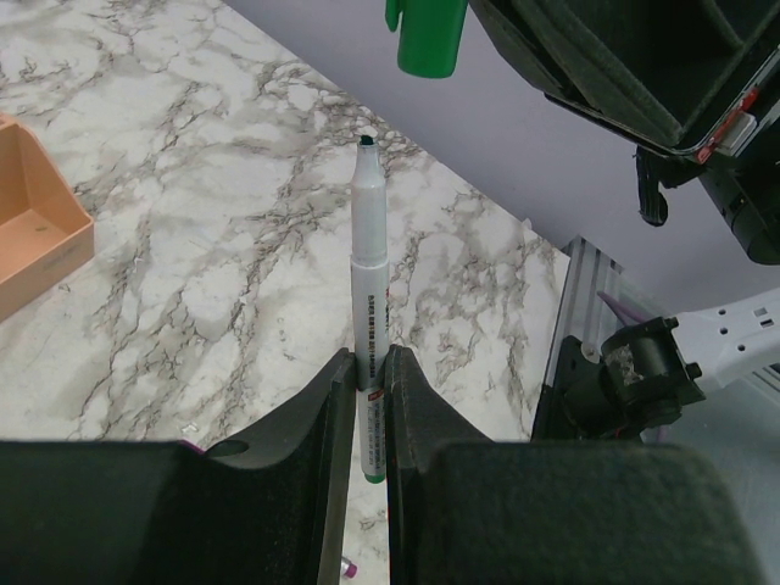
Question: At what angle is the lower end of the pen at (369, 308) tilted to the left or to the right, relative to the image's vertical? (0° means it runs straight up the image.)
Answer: to the right by 1°

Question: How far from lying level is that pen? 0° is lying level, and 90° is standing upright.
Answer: 58°

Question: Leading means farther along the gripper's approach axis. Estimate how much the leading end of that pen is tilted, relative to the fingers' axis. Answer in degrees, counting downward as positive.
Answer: -74

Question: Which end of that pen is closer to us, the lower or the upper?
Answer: the upper end

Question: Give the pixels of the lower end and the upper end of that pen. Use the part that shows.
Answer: (372, 483) and (367, 135)

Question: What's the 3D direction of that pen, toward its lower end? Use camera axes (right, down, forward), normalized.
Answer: [-0.01, 0.84, 0.55]

